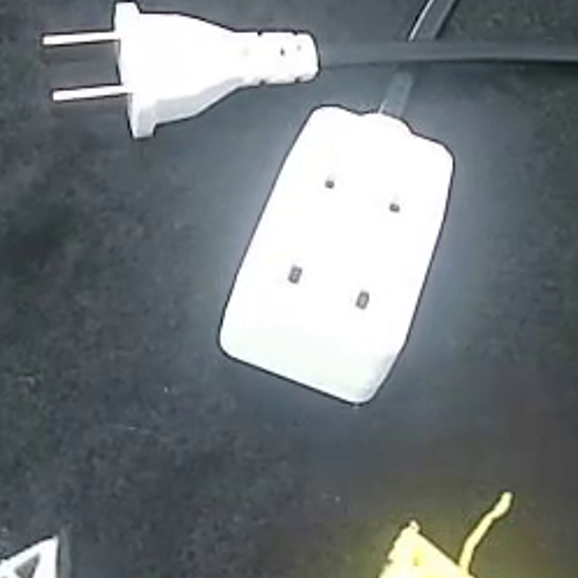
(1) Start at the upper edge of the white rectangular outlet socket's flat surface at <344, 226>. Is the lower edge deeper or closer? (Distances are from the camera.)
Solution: Closer.
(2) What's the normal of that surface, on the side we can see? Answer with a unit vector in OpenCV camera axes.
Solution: x=0.19, y=-0.50, z=-0.84
